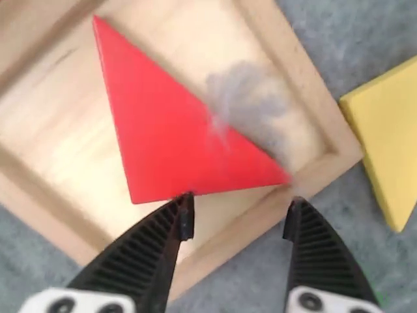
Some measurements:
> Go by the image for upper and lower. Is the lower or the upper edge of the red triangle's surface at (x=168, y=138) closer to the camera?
upper
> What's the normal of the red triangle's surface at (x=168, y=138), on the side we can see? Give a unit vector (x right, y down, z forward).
x=0.07, y=0.28, z=-0.96
